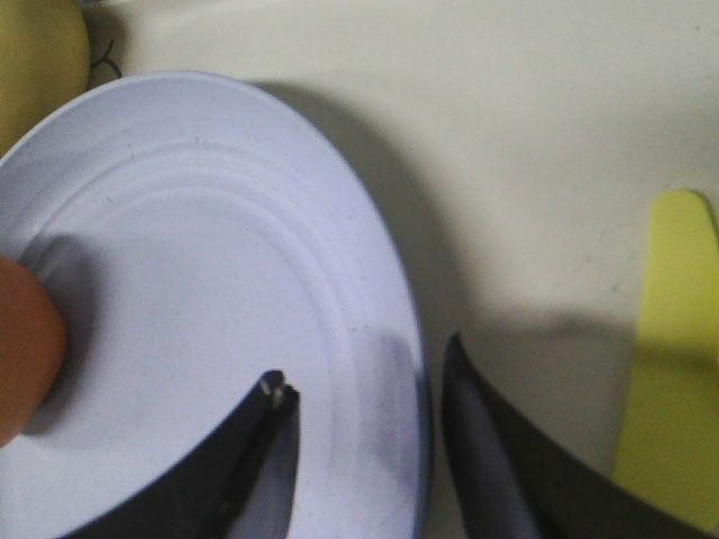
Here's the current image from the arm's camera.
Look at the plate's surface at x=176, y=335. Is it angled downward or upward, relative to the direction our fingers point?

upward

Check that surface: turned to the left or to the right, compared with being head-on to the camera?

to the left

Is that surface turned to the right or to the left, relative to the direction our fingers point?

to the left

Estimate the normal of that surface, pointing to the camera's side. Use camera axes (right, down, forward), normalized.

(-0.45, -0.17, -0.87)

